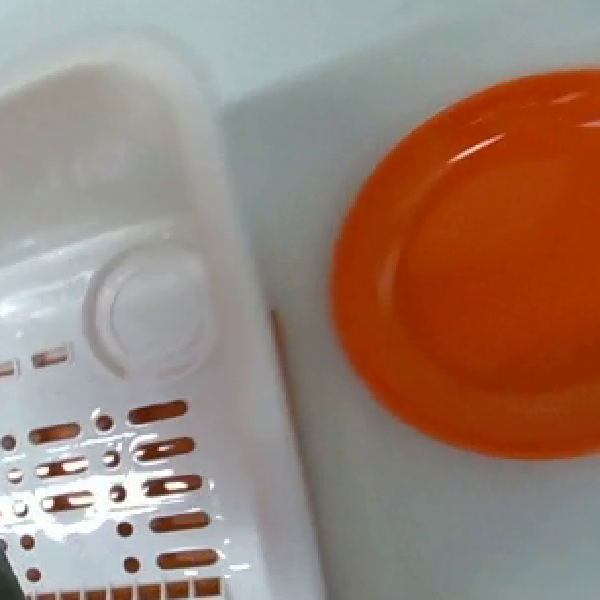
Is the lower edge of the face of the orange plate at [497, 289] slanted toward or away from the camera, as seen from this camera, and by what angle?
7° toward
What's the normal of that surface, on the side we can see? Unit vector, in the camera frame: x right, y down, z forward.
(-0.13, -0.12, -0.99)
